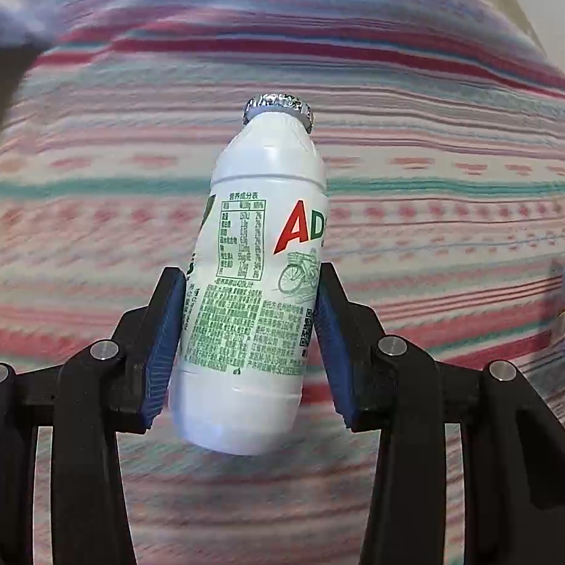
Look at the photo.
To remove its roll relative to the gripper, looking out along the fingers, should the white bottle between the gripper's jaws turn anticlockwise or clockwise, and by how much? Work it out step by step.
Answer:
Ends: upper x=282, y=94; lower x=224, y=452
Axis, lower to upper (right, down, forward): x=0.13, y=-0.97, z=0.18
Fingers: x=-0.09, y=-0.51, z=0.85
Result: Turn it 12 degrees anticlockwise.
